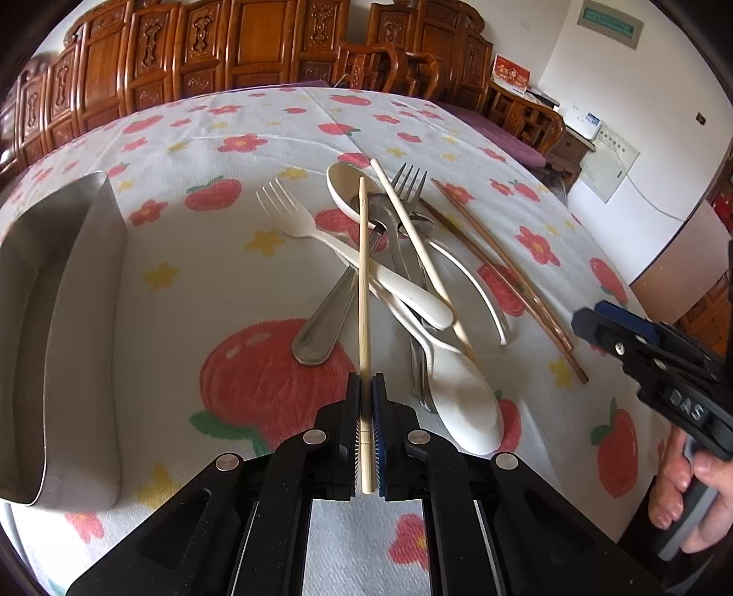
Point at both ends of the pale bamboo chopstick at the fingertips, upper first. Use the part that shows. <363, 177> and <366, 493>
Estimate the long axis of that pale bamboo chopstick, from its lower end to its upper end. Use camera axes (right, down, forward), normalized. [-0.01, -0.84, 0.54]
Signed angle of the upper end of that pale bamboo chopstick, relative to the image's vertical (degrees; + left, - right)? 1
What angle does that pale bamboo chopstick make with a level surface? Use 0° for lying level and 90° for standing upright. 4°.
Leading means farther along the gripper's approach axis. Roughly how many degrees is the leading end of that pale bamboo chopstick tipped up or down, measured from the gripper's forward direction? Up by 45°.
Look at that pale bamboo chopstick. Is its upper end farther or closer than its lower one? Farther.
